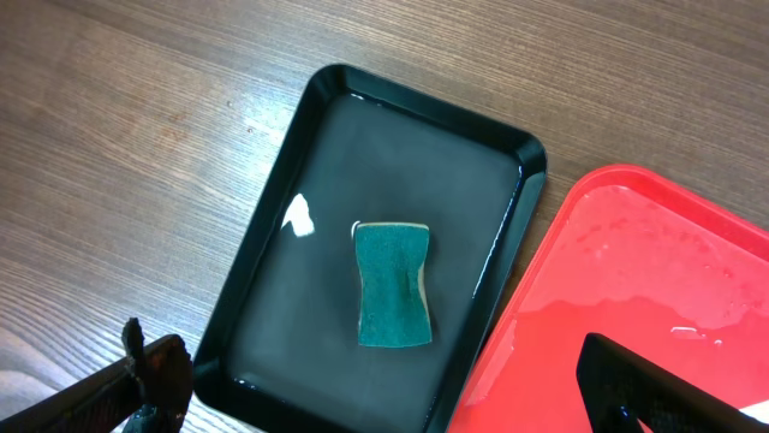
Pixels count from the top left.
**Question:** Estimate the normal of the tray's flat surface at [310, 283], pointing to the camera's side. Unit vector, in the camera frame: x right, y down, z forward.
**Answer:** (-0.05, -0.05, -1.00)

